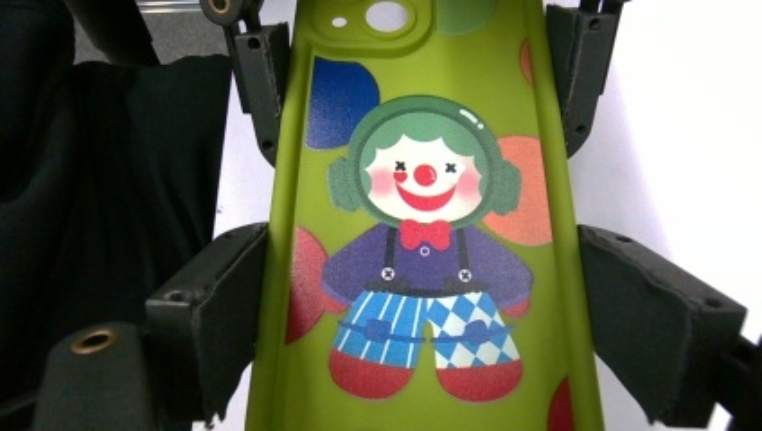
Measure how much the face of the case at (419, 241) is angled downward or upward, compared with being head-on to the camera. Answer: 15 degrees up
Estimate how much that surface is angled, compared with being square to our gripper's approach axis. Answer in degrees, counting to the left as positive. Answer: 1
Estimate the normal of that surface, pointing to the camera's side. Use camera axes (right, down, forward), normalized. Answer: (-0.01, -0.31, -0.95)
